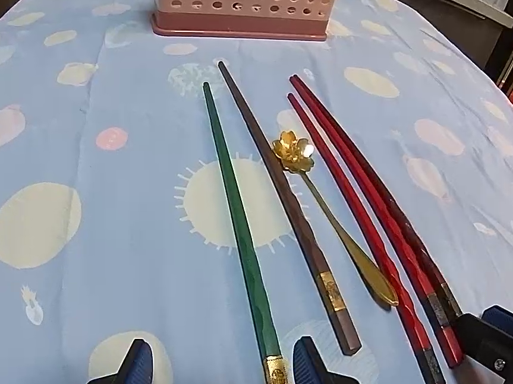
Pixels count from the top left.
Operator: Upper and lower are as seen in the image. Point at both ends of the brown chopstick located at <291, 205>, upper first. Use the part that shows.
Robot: <219, 62> and <353, 354>
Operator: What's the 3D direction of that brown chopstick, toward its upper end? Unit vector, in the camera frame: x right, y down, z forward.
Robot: x=-0.30, y=-0.73, z=0.62
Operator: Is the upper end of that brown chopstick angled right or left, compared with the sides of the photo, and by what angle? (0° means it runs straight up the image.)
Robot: 25° left.
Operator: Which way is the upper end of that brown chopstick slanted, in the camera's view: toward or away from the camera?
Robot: Away.
